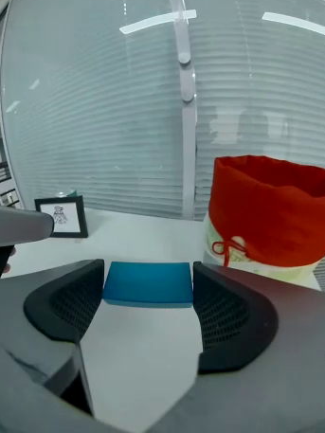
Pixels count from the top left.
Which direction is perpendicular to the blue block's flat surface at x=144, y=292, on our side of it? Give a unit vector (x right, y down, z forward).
x=0.06, y=-0.59, z=-0.81

